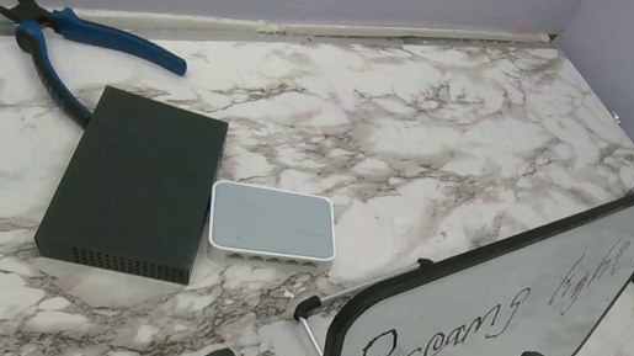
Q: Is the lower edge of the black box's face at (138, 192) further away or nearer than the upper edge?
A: nearer
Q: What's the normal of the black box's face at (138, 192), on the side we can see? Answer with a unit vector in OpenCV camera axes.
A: x=0.28, y=-0.64, z=-0.72
